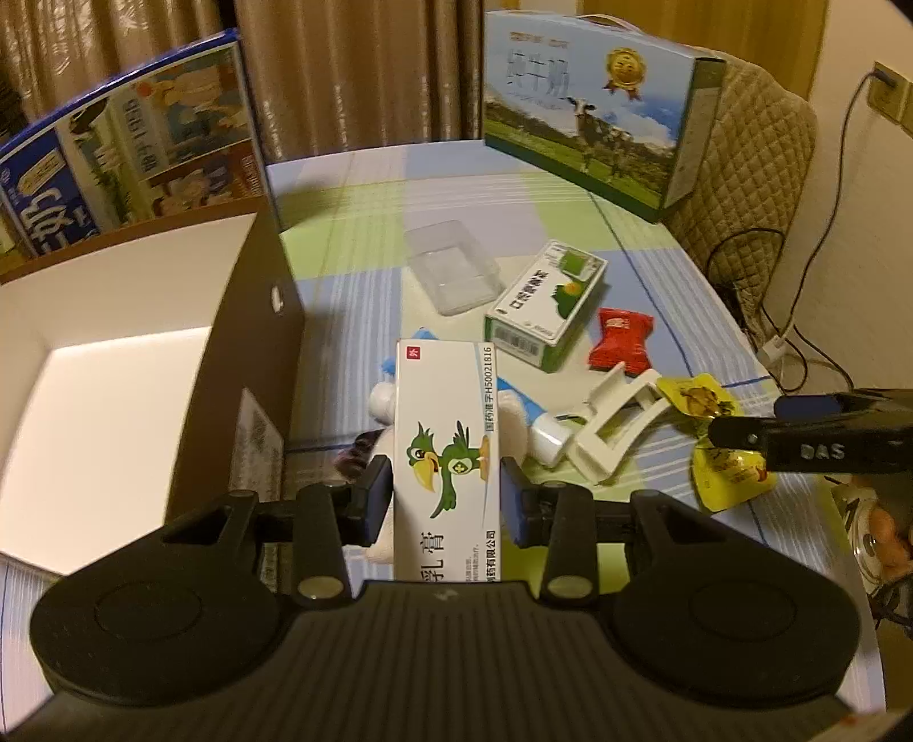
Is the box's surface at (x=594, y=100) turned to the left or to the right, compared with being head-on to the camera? To the left
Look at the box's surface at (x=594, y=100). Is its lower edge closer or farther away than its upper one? Farther away
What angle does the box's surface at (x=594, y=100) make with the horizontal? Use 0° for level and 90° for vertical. 90 deg
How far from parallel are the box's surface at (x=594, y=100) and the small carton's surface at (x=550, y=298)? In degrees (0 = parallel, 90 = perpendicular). 89 deg
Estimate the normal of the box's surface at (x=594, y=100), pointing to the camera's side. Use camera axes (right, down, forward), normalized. [-0.73, 0.54, -0.41]
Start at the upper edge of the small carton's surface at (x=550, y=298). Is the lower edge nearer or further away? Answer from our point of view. Nearer
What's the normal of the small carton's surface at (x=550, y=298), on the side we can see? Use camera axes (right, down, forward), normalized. [-0.01, -0.60, -0.80]
